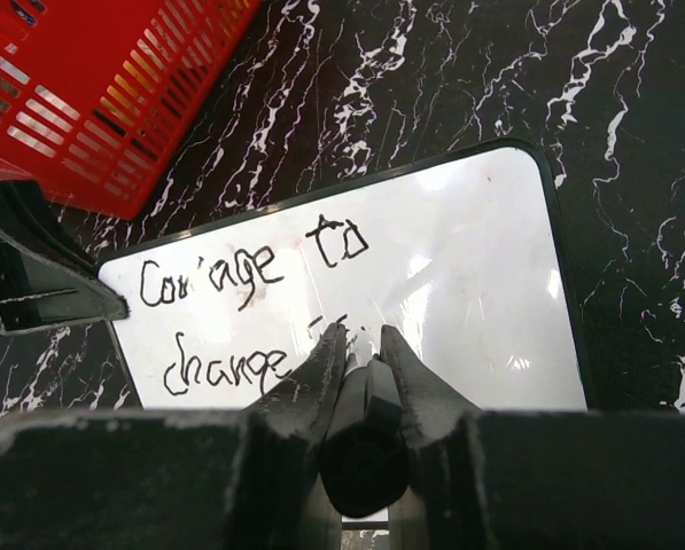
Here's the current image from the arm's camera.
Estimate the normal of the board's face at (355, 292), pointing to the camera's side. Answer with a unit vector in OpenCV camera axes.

(-0.35, 0.19, -0.92)

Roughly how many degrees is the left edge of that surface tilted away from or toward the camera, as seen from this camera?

away from the camera by 20 deg

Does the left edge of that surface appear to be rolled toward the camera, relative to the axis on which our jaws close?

no

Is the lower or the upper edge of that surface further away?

the lower edge

